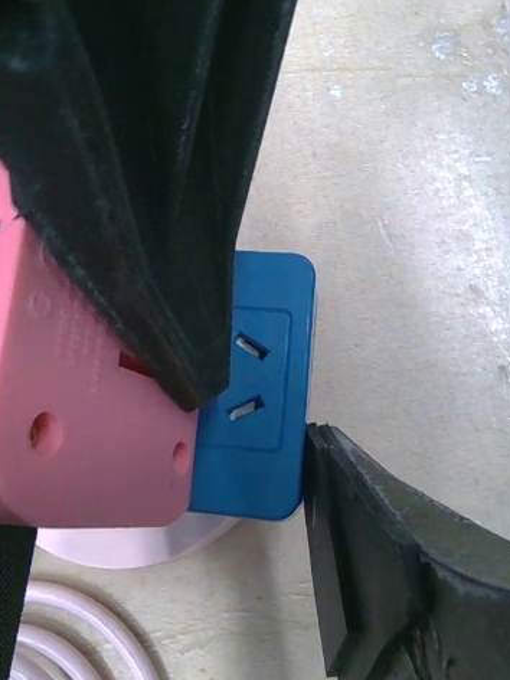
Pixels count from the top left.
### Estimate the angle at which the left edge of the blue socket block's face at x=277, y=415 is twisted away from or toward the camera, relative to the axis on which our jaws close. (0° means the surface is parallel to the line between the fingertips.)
8 deg away from the camera

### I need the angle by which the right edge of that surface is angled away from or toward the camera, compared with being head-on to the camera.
2 deg toward the camera

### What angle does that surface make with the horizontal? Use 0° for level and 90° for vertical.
3 deg

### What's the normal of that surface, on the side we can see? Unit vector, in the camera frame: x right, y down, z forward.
x=-0.07, y=-0.20, z=-0.98

